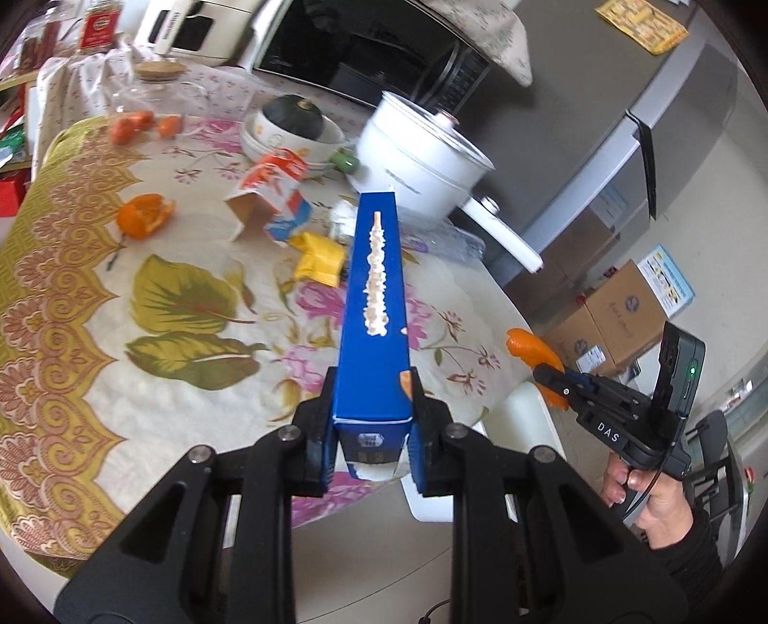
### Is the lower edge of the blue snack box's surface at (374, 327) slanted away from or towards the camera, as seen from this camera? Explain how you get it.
Normal (right, down, forward): x=0.01, y=-0.65, z=-0.76
Result: towards the camera

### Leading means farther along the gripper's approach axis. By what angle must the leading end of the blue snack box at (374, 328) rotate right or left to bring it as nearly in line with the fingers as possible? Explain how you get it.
Ends: upper (376, 192); lower (372, 464)
Axis, lower to upper (right, down, forward): x=-0.01, y=-0.77, z=0.64
Fingers: x=-0.05, y=-0.30, z=0.95
Result: turn it 2 deg left

